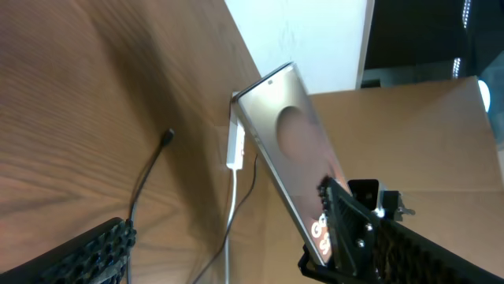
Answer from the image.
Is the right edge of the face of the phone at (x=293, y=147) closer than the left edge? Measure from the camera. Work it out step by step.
Normal (right, down, forward): x=0.60, y=-0.11, z=-0.79
Result: No
